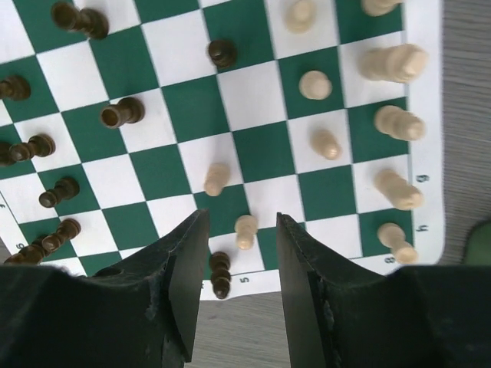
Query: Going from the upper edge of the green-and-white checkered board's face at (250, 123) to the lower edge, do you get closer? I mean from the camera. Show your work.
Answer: Normal (right, down, forward): x=-0.08, y=0.36, z=-0.93
Result: no
